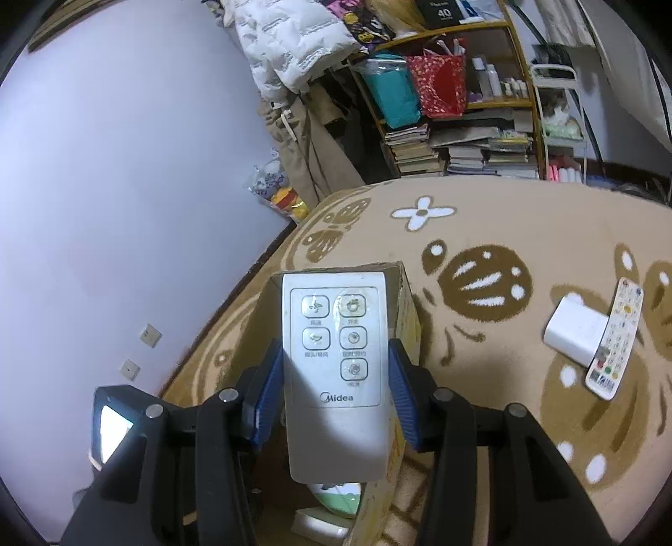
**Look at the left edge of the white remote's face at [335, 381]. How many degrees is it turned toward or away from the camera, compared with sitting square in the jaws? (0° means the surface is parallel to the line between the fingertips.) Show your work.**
Normal (right, down, forward): x=0.10, y=-0.26, z=-0.96
Line between the fingertips: x=1.00, y=0.00, z=0.01
Result: Toward the camera by 5°

